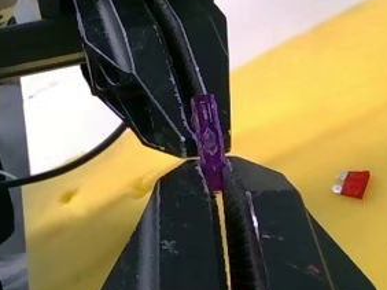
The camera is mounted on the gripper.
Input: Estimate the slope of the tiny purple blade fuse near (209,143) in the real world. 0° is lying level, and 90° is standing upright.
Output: 1 deg
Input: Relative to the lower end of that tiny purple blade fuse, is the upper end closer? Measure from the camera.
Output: No
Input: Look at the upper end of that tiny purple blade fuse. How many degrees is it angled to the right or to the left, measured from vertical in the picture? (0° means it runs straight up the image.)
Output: Left by 9 deg
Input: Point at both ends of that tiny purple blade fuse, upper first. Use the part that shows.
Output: (201,94) and (217,192)
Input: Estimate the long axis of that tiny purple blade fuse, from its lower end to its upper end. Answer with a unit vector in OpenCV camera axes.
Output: [-0.08, -0.63, 0.77]
